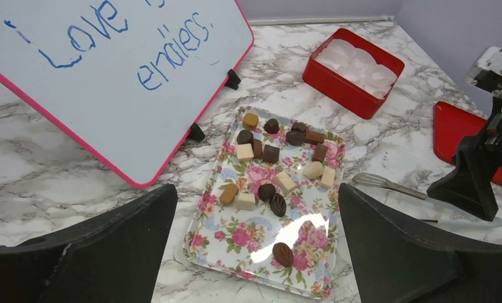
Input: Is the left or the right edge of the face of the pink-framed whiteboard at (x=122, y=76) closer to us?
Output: Left
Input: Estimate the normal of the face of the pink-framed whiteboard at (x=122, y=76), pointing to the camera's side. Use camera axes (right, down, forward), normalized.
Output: x=0.78, y=-0.05, z=-0.63
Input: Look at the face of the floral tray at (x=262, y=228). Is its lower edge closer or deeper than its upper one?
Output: Closer
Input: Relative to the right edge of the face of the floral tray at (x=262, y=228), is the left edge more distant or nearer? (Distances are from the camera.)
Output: Nearer
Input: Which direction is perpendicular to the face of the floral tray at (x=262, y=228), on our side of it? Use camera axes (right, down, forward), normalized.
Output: x=0.16, y=-0.54, z=-0.82
